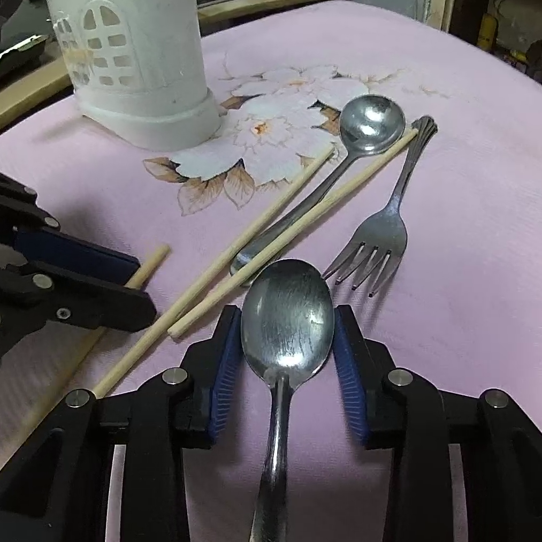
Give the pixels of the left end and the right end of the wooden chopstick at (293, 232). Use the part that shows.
(169, 333) and (417, 130)
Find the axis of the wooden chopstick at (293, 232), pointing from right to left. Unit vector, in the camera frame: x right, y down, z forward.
[-0.70, 0.60, -0.39]
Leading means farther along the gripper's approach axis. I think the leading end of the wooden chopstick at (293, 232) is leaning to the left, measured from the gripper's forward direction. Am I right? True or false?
false
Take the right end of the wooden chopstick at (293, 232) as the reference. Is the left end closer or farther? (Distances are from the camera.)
closer
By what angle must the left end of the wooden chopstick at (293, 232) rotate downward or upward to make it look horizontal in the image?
turn it up by 39°
